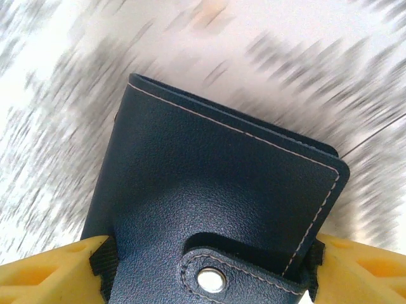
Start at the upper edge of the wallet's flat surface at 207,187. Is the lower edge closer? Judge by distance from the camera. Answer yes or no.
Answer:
No.
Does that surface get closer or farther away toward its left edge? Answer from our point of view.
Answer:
Farther away.
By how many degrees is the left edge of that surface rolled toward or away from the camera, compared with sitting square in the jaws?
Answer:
10 deg away from the camera.
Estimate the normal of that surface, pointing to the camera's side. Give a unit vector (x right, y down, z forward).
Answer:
[-0.18, 0.18, -0.97]
